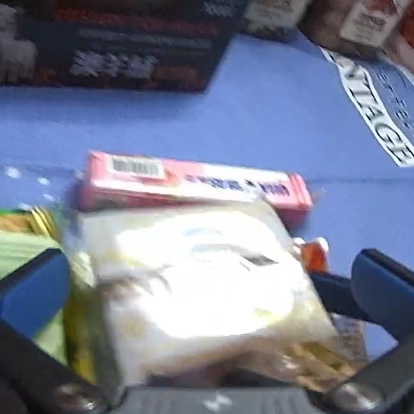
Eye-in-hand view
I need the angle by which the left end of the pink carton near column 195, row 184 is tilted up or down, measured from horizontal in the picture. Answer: Up by 3 deg
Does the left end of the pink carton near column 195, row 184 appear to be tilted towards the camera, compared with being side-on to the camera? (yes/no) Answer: Yes
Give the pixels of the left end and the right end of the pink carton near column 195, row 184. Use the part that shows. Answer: column 78, row 176 and column 313, row 191
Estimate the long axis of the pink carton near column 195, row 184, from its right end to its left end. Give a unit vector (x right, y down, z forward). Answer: (-0.90, -0.03, -0.43)
